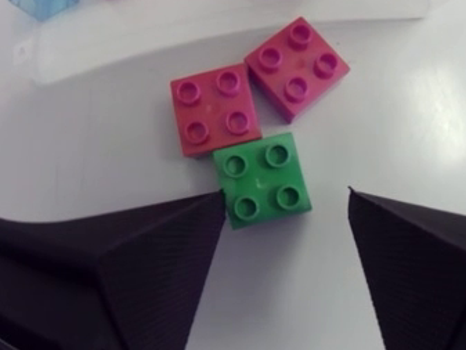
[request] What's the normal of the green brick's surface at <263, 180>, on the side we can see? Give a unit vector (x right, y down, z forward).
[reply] [-0.19, 0.03, -0.98]
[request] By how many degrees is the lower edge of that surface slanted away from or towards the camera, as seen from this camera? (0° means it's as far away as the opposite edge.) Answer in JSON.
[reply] {"direction": "away", "degrees": 3}
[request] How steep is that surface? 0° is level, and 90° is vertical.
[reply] 5 degrees
